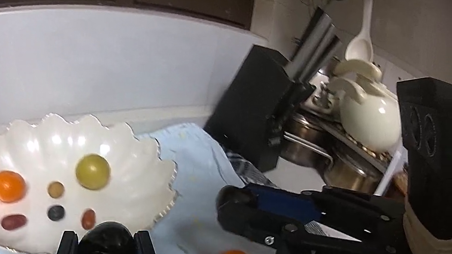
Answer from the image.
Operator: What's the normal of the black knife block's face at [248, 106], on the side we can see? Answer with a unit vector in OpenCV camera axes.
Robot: [-0.68, 0.09, -0.72]
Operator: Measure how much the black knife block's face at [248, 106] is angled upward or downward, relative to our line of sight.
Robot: downward by 3 degrees
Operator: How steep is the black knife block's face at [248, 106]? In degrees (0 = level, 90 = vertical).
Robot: 89 degrees
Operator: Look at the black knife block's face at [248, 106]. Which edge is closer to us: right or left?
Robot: the right edge
